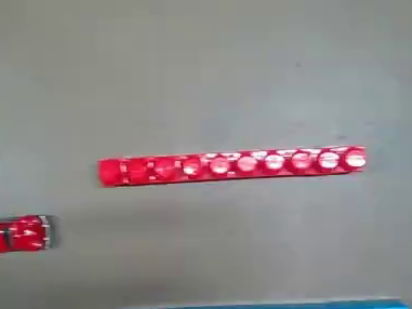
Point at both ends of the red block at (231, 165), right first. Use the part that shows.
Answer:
(366, 158) and (98, 173)
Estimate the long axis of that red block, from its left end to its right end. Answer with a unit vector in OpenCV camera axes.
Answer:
[1.00, -0.06, -0.03]
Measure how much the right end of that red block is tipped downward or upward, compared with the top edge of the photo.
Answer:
3 deg up
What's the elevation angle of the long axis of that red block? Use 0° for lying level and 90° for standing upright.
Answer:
0 deg
